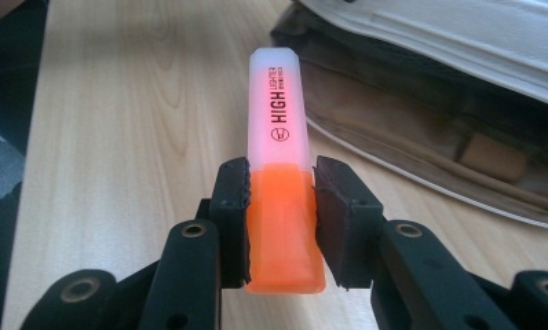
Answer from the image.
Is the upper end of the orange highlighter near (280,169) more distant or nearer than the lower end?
More distant.

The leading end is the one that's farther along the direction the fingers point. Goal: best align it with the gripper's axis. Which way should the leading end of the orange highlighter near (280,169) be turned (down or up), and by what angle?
Turn it down by 37°.

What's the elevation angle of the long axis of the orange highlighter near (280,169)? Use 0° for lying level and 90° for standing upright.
5°.

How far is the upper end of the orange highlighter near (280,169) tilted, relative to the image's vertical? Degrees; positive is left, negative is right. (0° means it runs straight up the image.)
3

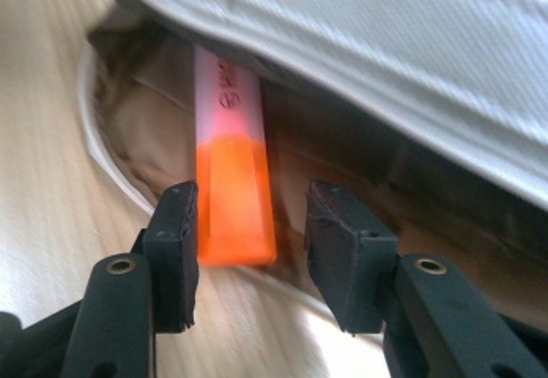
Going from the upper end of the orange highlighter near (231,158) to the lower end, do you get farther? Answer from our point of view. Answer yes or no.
No.

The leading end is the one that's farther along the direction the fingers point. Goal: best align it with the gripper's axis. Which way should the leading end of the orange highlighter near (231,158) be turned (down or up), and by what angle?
Turn it down by 50°.

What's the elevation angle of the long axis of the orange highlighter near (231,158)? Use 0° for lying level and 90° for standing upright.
2°.

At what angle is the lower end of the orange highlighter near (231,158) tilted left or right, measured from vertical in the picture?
Right by 5°.

